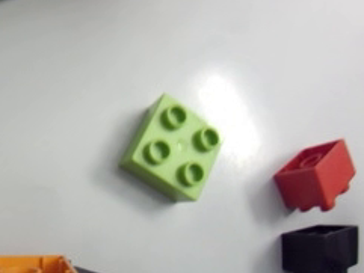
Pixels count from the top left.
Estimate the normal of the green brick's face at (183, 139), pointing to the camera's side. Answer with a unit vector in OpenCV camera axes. (0.45, -0.18, -0.87)
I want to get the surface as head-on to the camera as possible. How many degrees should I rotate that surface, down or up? turn it 11° down
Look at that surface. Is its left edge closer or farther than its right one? closer
